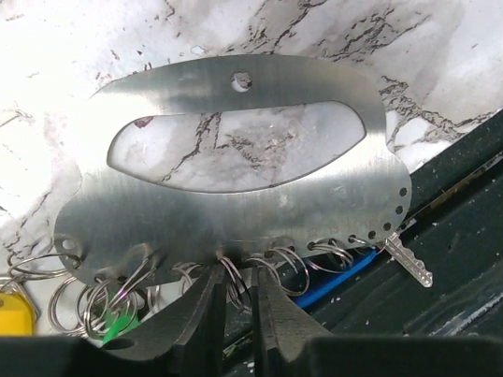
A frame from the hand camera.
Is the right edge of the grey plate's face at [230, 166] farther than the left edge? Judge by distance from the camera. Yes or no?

yes

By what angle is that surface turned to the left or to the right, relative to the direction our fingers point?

to the right by 17 degrees

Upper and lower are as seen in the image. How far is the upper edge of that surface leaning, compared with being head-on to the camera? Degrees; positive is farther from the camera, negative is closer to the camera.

-6

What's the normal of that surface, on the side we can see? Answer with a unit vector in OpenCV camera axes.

[0.23, 0.15, -0.96]

